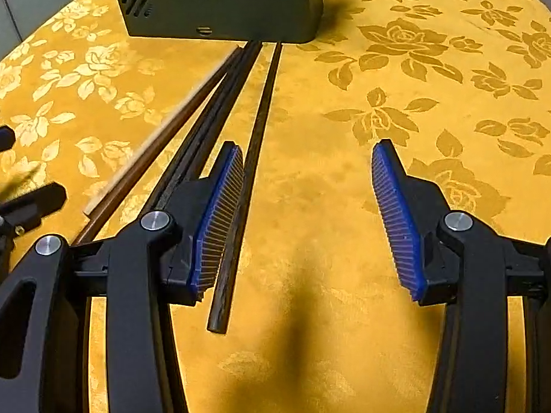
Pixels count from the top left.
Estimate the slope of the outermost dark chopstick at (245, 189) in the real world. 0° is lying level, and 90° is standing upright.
1 deg
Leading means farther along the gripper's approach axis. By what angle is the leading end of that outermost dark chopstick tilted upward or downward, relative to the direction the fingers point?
Up by 19 deg
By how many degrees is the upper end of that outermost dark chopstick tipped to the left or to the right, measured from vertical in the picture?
Right by 12 deg
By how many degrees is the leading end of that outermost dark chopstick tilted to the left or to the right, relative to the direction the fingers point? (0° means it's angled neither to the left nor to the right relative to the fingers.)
Right by 4 deg
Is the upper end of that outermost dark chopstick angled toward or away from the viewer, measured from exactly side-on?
Away
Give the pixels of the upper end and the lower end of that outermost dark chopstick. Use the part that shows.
(279, 43) and (216, 333)
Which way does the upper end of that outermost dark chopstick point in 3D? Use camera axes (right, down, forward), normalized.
x=0.12, y=-0.83, z=0.54
